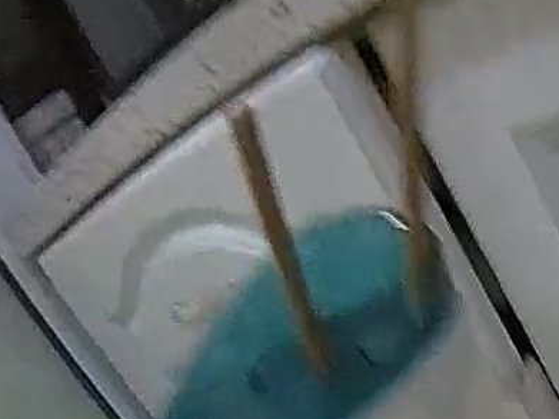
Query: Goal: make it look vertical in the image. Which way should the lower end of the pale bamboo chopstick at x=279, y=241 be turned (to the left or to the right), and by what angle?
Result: turn it 18 degrees left
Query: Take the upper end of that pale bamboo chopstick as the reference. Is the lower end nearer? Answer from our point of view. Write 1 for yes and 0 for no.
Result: 1
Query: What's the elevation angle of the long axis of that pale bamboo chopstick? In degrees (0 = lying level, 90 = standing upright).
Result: 66 degrees
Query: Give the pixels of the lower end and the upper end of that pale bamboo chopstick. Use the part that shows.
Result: x=326, y=377 and x=237, y=104
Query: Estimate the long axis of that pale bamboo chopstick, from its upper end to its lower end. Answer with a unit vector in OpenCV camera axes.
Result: (0.34, 0.91, -0.24)
